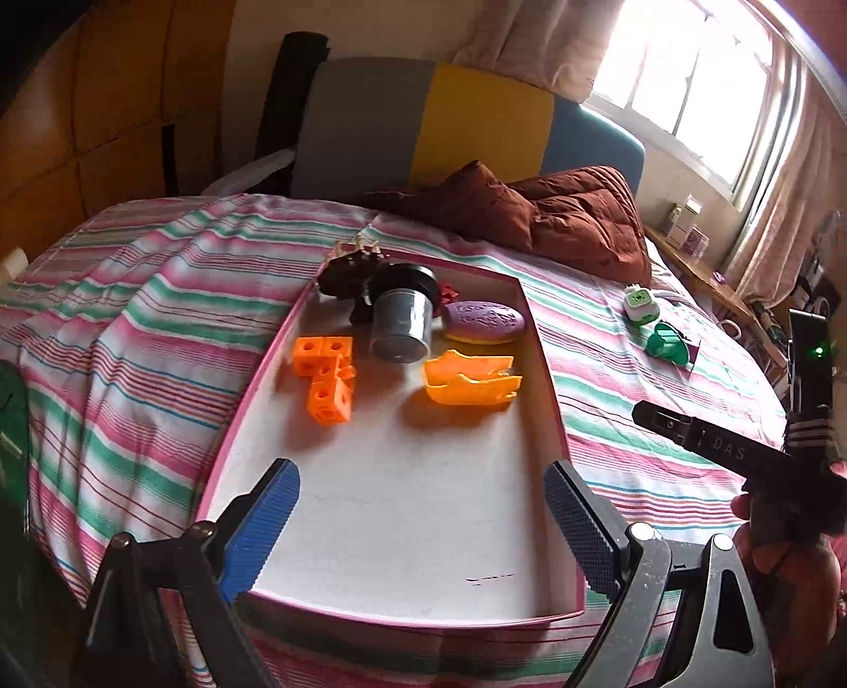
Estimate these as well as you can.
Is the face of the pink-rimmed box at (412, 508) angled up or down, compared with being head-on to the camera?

up

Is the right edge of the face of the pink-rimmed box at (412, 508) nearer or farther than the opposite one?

farther

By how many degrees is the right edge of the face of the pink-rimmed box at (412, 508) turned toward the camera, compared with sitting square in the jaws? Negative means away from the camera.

-10

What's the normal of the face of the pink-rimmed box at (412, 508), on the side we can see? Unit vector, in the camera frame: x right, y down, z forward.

(0.19, -0.72, -0.66)

